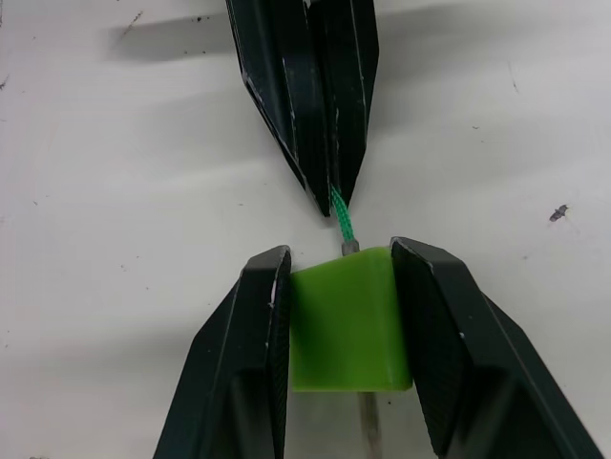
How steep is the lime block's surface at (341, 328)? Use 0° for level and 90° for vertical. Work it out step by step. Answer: Normal (right, down, forward): x=-0.63, y=-0.17, z=-0.76
Up: x=0.02, y=-0.28, z=-0.96
Result: 40°
